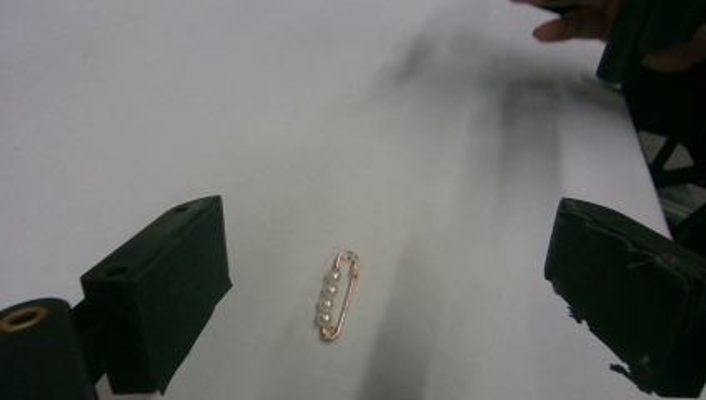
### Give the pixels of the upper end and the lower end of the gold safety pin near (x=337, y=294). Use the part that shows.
(x=348, y=250) and (x=325, y=340)

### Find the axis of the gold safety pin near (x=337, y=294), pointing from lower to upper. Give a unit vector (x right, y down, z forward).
[0.20, -0.73, 0.66]

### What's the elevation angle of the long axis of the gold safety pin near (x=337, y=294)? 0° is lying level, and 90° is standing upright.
1°

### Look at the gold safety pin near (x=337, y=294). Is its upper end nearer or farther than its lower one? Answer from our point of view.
Farther

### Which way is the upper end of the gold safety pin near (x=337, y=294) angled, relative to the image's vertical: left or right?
Right

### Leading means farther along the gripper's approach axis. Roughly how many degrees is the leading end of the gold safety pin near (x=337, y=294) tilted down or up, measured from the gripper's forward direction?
Up by 29°

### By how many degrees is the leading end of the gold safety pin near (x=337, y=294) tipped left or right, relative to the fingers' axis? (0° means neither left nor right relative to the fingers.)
Right by 13°

